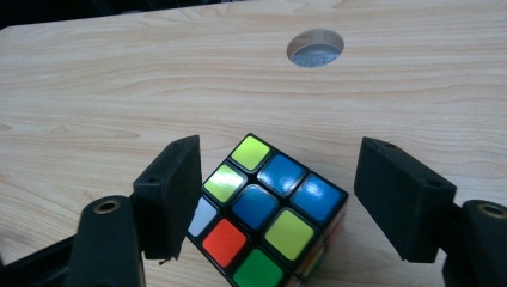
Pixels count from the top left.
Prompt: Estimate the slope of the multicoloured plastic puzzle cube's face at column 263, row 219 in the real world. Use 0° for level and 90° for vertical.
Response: 1°

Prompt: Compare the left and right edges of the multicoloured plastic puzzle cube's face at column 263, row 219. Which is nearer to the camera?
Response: the right edge

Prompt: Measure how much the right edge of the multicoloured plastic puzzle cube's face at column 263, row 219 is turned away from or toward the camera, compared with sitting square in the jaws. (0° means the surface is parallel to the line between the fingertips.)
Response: toward the camera by 15°

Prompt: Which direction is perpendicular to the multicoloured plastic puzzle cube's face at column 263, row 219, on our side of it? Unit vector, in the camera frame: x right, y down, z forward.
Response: (-0.25, -0.49, -0.83)

